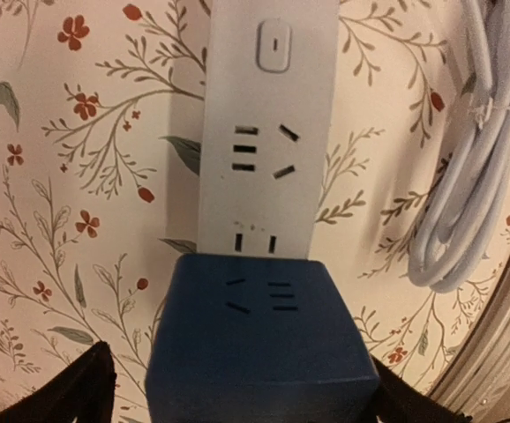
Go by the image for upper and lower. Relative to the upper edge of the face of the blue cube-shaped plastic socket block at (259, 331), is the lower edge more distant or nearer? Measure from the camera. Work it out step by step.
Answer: Normal (right, down, forward): [0.11, -0.93, -0.36]
Result: nearer
